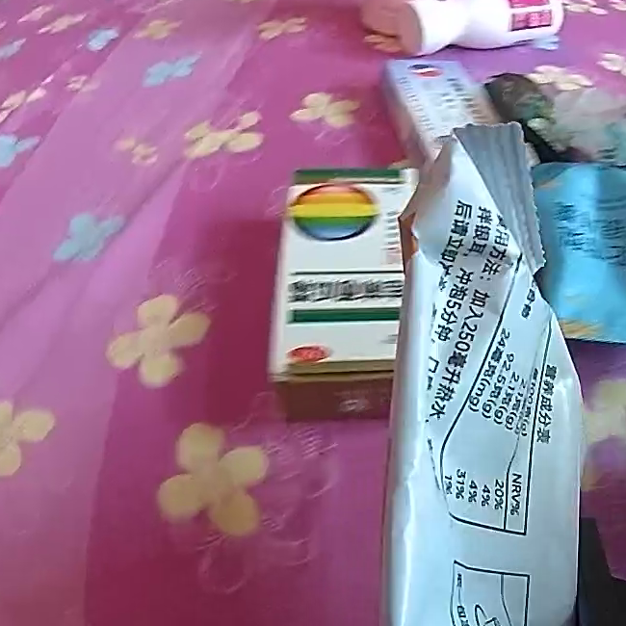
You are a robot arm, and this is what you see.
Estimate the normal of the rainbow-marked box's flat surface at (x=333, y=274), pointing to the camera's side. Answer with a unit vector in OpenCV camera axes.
x=-0.05, y=-0.65, z=-0.76

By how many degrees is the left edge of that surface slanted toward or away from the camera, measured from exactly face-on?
away from the camera by 2°

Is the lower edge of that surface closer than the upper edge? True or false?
true

